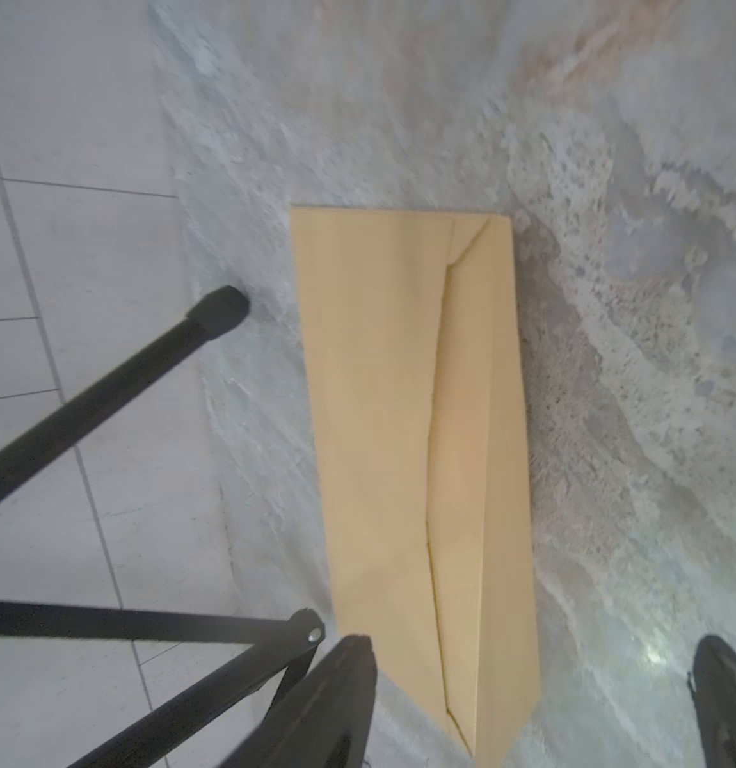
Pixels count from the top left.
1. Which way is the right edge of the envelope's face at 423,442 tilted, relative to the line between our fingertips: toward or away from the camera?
Toward.
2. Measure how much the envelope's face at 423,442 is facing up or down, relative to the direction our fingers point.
11° up.
